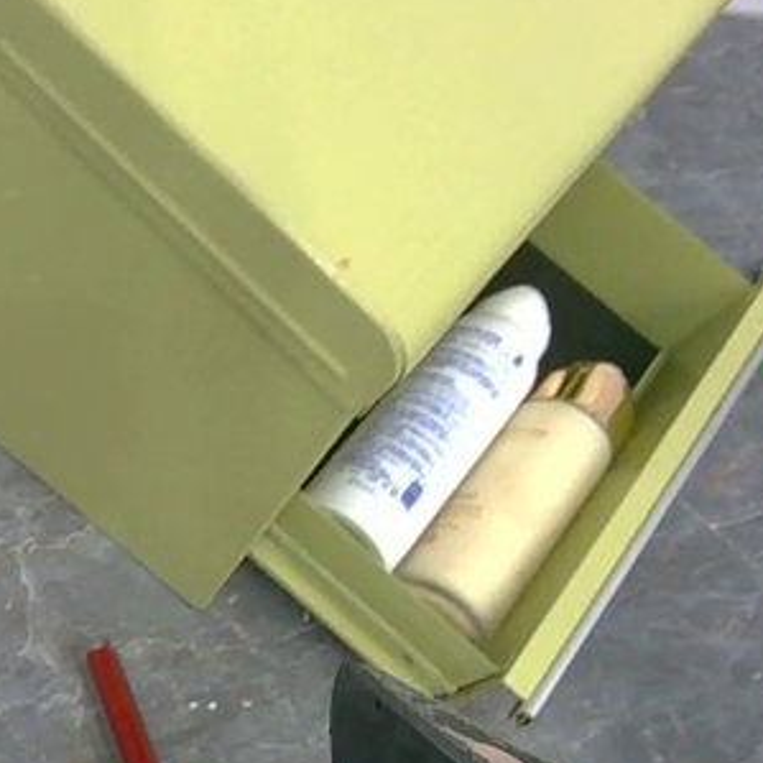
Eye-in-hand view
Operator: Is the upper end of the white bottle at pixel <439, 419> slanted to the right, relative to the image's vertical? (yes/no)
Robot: yes
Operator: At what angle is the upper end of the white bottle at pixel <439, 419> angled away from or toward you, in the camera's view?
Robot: away from me by 43°
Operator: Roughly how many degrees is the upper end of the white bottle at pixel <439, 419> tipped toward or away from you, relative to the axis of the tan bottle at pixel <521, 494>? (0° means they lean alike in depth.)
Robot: away from me by 1°
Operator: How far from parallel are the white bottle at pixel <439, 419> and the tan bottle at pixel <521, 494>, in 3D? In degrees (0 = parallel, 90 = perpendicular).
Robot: 1°
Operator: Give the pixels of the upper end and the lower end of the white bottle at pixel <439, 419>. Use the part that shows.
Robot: <542, 292> and <344, 535>
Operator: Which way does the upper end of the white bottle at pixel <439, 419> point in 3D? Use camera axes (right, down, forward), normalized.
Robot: [0.48, -0.57, 0.67]
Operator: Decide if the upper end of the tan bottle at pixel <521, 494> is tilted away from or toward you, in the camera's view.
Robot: away from me
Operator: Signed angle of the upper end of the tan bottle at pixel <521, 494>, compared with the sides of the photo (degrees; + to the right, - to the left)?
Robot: 36
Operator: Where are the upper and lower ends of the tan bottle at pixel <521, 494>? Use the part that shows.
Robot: <613, 365> and <434, 614>
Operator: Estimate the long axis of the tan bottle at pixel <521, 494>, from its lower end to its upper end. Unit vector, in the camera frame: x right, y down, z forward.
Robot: [0.48, -0.58, 0.66]
